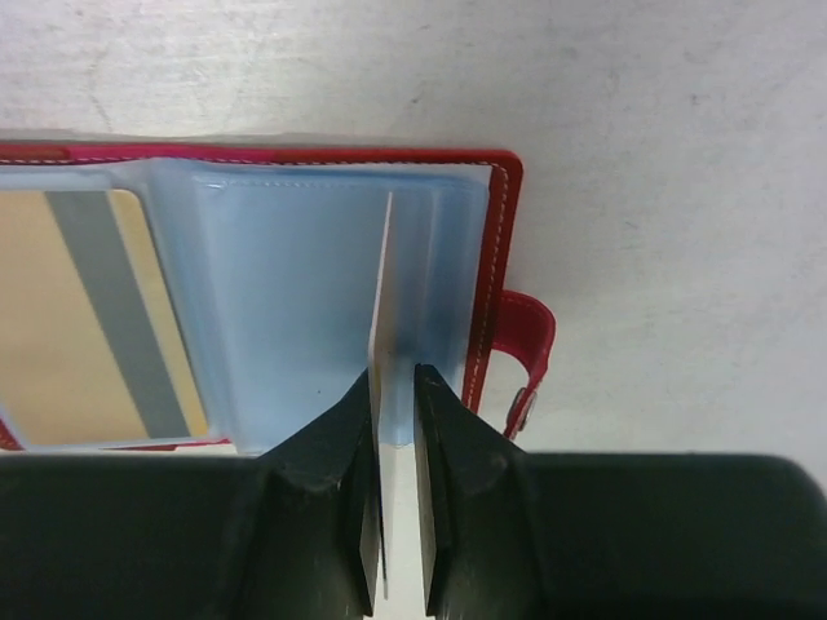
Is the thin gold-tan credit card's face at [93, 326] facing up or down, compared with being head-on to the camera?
Down
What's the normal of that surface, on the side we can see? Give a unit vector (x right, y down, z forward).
(0.09, 0.61, -0.79)
